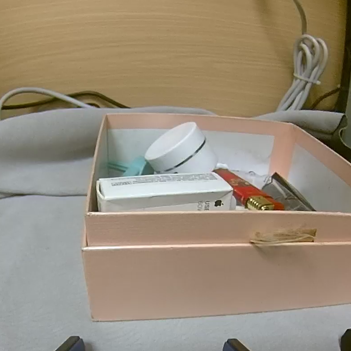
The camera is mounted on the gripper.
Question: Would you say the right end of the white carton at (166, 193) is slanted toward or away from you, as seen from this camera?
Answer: away from me

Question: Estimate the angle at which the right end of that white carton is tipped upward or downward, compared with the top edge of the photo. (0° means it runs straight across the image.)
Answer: 3 deg upward

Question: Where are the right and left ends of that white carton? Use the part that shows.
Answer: (235, 191) and (96, 197)

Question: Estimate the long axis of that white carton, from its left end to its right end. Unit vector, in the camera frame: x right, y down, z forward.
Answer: [0.98, -0.03, 0.18]

